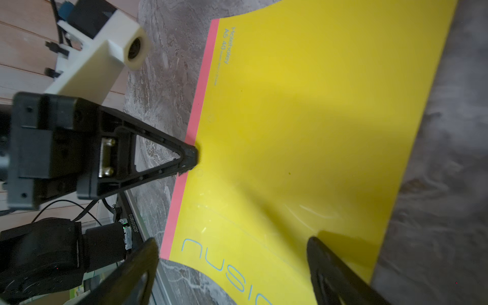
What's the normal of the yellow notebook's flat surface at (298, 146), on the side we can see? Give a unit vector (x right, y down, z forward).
(-0.62, 0.00, -0.79)
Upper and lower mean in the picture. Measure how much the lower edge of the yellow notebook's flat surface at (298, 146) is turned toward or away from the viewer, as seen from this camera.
2° toward
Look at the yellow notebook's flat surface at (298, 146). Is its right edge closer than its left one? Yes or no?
Yes
